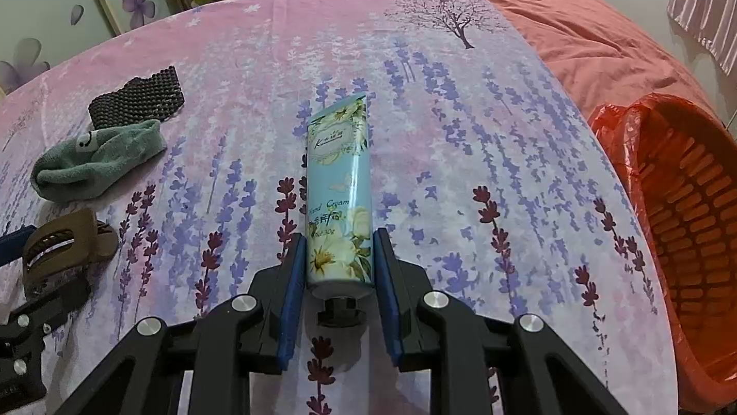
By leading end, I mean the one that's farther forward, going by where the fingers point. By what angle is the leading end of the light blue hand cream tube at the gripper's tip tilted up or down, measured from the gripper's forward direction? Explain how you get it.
Ends: upper 336,93; lower 343,326
Axis, lower to upper (right, down, forward): x=-0.08, y=-0.82, z=0.56
Fingers: x=-0.08, y=-0.39, z=0.92
Result: 33° up

